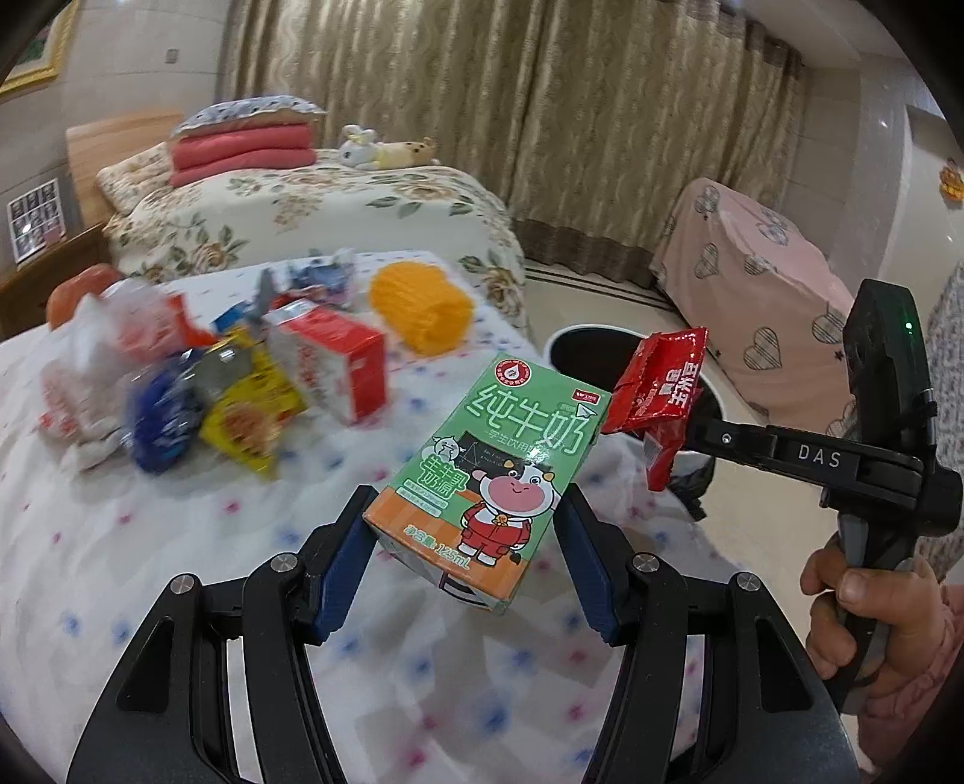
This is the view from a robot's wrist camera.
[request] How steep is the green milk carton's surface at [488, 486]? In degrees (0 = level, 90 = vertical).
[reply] 12°
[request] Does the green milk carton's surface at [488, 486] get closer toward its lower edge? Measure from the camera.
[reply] yes
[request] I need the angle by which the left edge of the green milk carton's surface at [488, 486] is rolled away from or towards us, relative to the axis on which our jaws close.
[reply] away by 4°
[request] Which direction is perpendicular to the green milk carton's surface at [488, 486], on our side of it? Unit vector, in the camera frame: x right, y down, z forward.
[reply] (-0.02, -0.69, -0.72)
